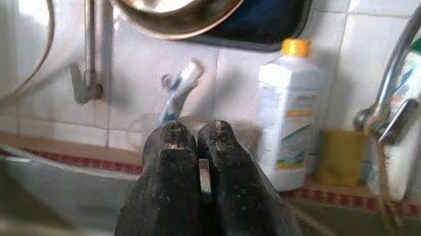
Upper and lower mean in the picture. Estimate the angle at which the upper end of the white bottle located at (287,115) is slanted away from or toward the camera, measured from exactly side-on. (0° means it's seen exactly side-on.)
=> toward by 9 degrees
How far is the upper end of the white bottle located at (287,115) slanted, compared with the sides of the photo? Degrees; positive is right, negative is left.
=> 5
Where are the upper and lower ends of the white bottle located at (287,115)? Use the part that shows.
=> (293,39) and (280,191)
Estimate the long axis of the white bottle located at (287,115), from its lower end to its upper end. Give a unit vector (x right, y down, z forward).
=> x=0.04, y=-0.98, z=-0.17
